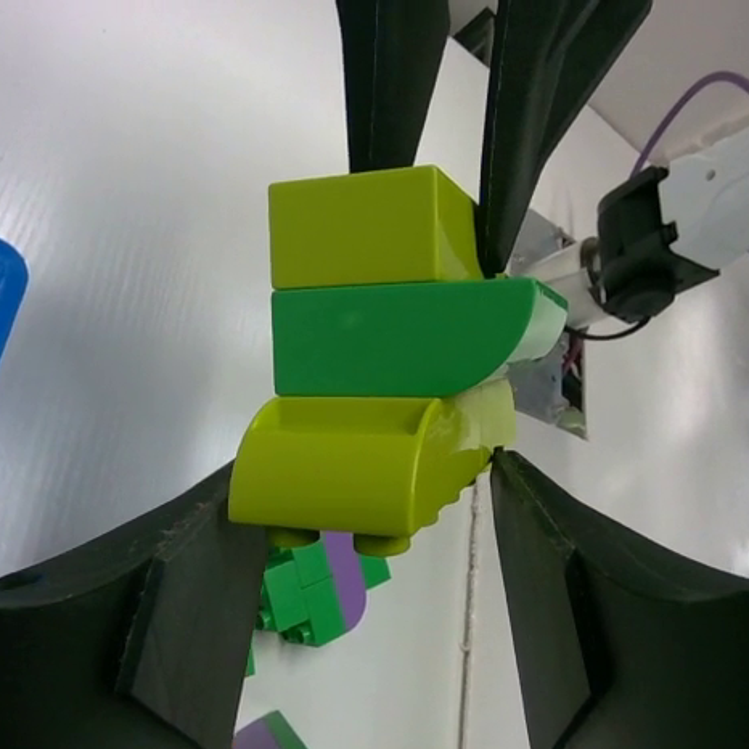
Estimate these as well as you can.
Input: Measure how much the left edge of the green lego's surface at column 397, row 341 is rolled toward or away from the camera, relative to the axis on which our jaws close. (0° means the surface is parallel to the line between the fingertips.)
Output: 16 degrees away from the camera.
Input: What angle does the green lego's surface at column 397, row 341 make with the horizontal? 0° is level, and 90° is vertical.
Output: 59 degrees.
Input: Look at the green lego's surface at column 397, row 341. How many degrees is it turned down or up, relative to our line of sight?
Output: 2 degrees down.
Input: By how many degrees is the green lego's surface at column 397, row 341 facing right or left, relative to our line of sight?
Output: 17 degrees left.
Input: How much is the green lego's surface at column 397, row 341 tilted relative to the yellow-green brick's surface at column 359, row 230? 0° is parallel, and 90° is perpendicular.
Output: 1 degree.
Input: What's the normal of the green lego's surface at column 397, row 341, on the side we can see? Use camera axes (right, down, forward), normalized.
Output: (-0.32, 0.08, -0.94)
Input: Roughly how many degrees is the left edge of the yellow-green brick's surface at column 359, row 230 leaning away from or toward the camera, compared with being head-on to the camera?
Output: 20 degrees away from the camera.
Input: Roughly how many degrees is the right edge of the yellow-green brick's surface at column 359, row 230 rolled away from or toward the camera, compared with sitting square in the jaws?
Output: 16 degrees toward the camera.
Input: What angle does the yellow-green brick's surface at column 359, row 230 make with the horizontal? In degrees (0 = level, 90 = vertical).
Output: 58 degrees.
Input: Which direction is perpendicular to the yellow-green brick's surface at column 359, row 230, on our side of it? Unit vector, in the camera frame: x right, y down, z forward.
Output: (-0.32, 0.06, -0.95)
